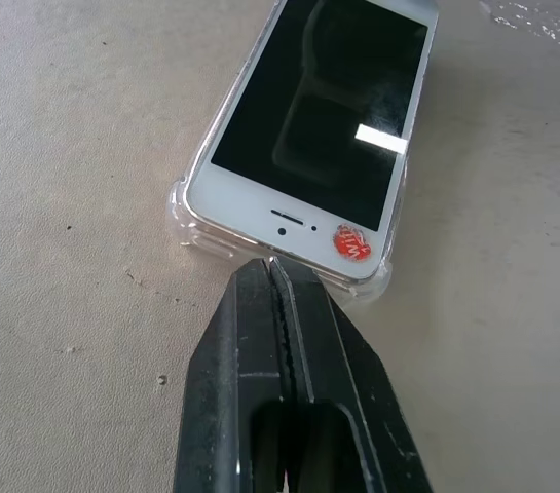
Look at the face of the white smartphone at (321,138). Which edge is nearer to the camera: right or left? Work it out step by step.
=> Normal (right, down, forward): (0.24, -0.36, -0.90)
Result: The left edge
